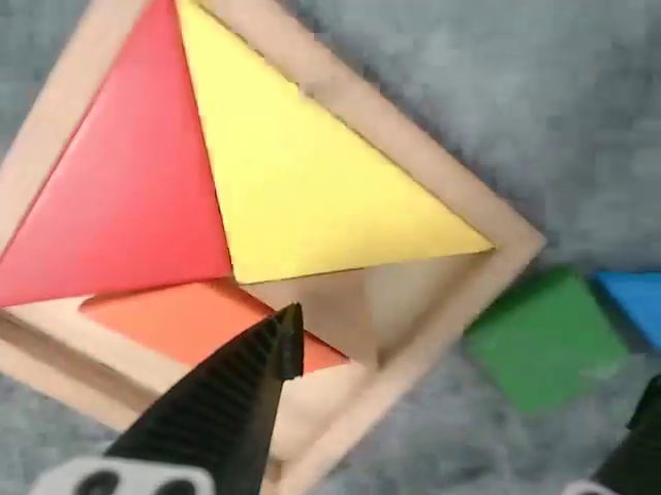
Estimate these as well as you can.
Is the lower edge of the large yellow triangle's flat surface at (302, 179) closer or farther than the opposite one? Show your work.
Normal (right, down, forward): x=0.06, y=0.36, z=-0.93
Result: Farther
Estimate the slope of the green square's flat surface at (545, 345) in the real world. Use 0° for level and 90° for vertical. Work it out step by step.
Normal (right, down, forward): x=0.01, y=0.34, z=-0.94
Up: x=0.06, y=0.38, z=-0.92
Result: 4°
